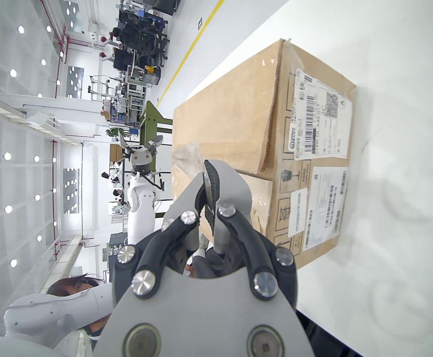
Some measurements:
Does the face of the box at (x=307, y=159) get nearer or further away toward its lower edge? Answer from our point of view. further away
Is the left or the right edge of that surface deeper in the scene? right
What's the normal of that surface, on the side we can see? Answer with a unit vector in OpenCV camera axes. [0.49, 0.18, -0.85]
